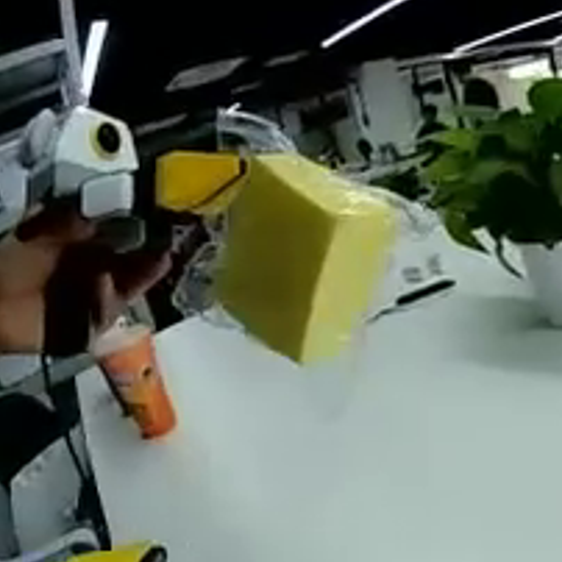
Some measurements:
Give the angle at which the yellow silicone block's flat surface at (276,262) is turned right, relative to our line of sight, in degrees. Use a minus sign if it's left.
-44

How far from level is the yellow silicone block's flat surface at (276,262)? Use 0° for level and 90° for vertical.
76°

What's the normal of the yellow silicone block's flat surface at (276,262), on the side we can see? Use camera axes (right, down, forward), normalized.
[-0.69, 0.12, -0.71]

